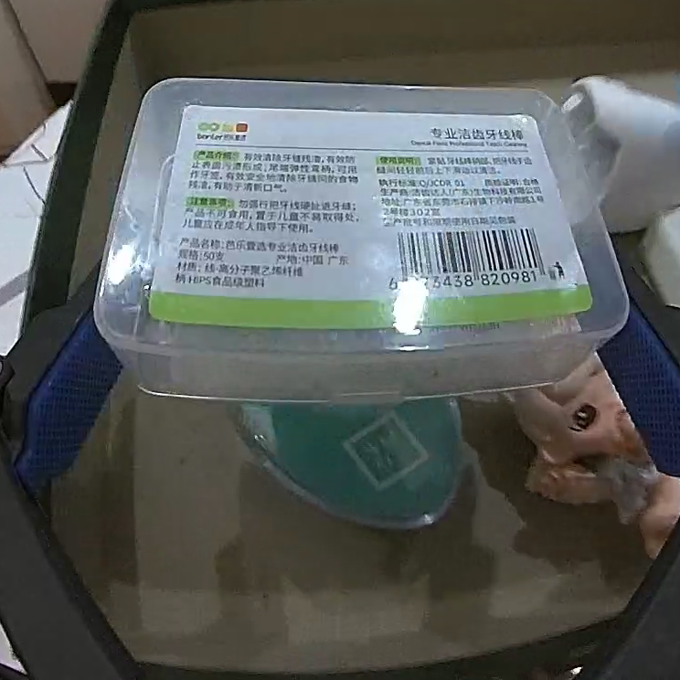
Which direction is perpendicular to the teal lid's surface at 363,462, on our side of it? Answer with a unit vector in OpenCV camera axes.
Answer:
(0.04, -0.20, -0.98)
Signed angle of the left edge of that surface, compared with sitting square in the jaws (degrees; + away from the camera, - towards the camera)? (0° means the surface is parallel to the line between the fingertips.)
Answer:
-3
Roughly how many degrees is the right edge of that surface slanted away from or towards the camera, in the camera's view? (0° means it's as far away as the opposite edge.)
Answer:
5° away from the camera
